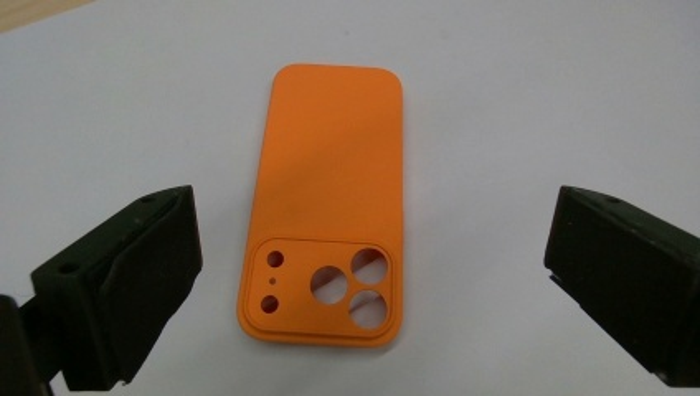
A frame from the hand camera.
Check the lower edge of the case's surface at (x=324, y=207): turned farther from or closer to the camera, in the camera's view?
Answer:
closer
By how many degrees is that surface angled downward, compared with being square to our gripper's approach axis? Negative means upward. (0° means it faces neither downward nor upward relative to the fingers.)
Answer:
-40
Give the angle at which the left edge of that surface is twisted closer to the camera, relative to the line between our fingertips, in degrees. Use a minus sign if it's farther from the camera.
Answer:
1
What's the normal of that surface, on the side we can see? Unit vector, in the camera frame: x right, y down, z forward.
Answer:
(0.02, -0.38, -0.92)
